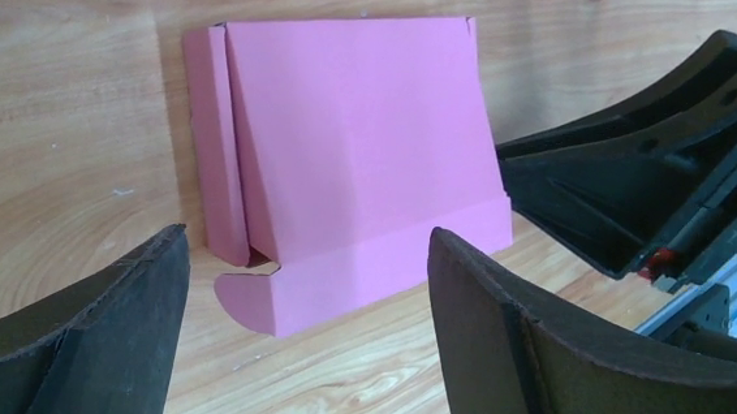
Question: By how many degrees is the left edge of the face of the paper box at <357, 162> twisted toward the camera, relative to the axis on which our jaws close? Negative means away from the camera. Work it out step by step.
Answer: Normal (right, down, forward): (0.62, -0.05, -0.78)
Line between the fingertips: (0.99, 0.01, 0.11)
Result: 32

